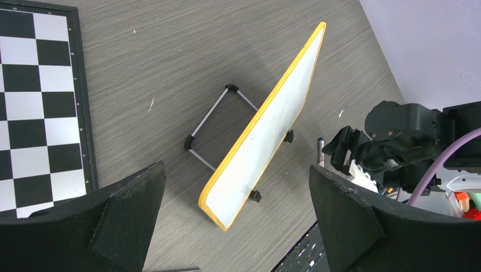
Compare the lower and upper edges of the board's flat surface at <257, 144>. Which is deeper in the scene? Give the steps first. Normal (right, down, forward): [0.84, 0.45, -0.30]
Result: Lower
